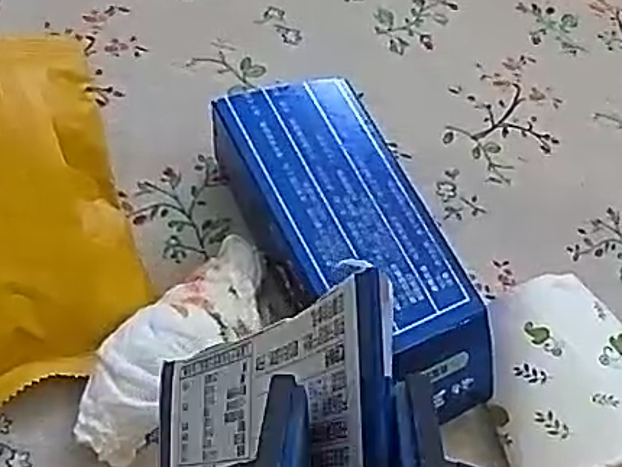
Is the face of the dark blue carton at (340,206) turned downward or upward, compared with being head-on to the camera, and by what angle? Upward by 30 degrees
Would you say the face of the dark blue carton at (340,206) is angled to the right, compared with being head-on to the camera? Yes
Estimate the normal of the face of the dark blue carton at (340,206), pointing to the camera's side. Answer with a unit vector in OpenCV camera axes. (0.28, -0.45, -0.85)
